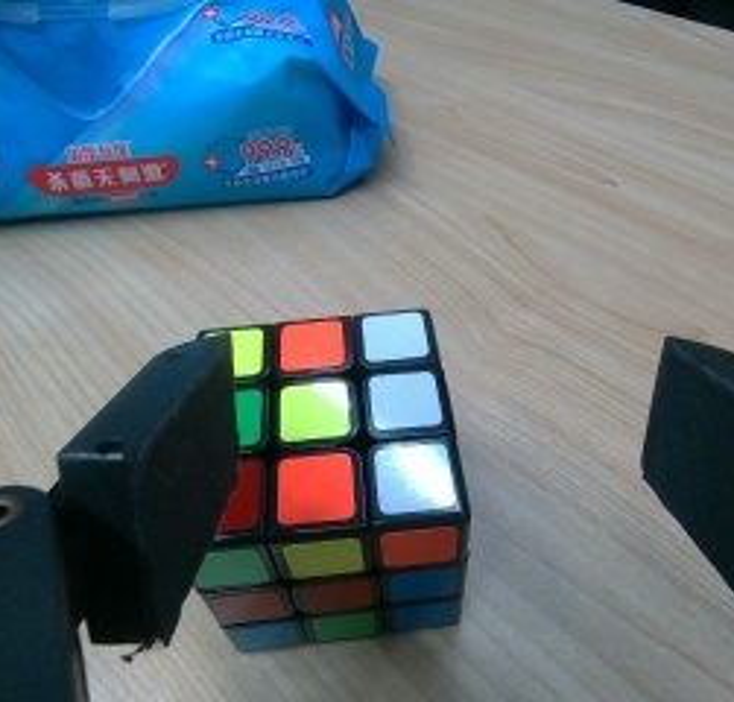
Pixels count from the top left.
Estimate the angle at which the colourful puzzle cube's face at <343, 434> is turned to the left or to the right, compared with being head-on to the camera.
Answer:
to the left by 7 degrees
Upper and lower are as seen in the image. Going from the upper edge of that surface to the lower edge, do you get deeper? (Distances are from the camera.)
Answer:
nope
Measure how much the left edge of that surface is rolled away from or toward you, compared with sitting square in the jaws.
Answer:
away from me by 4 degrees
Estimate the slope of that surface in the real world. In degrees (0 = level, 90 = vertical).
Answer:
2 degrees
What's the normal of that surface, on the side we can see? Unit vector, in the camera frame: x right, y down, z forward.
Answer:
(-0.08, -0.66, -0.75)
